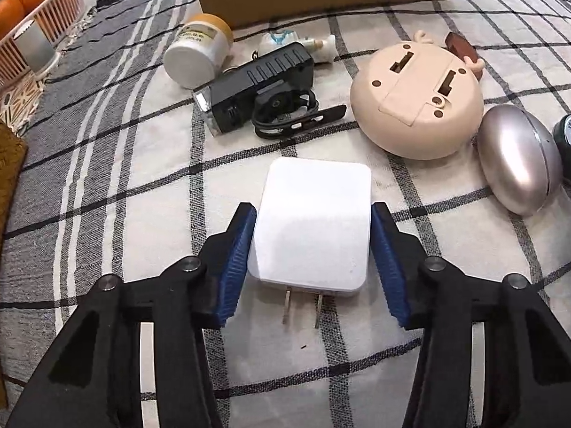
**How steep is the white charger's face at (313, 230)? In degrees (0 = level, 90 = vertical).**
3°

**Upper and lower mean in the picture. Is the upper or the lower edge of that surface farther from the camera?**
the upper edge

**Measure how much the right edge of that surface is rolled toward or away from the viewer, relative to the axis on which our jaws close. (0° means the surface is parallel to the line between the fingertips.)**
2° toward the viewer

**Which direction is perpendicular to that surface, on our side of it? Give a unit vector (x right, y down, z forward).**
(-0.10, -0.34, -0.93)

